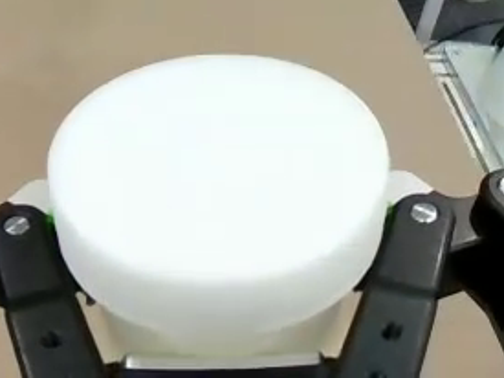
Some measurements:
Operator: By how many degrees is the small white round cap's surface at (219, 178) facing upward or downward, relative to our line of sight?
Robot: 41 degrees upward
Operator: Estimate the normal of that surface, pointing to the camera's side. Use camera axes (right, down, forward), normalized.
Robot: [0.01, -0.65, -0.76]
